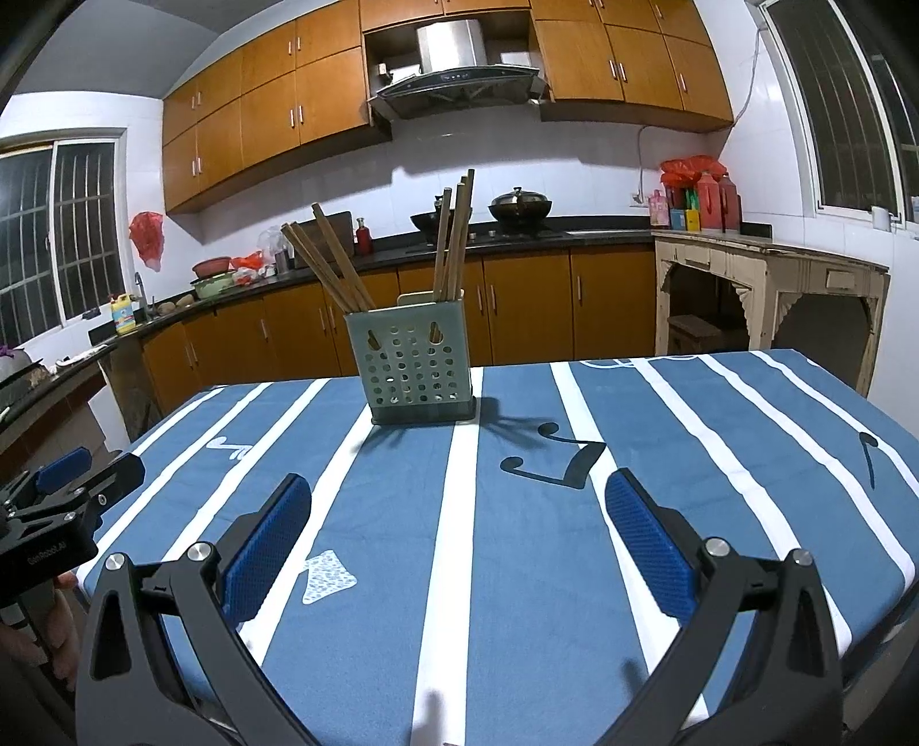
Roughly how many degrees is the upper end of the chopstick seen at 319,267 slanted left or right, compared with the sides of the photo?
left by 36°
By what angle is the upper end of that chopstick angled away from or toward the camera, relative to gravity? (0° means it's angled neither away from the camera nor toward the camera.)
toward the camera by 15°
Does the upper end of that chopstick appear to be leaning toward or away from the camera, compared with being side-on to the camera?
toward the camera
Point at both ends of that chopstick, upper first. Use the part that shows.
287,221 and 352,312
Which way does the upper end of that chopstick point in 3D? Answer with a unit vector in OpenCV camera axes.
x=-0.39, y=-0.64, z=-0.67
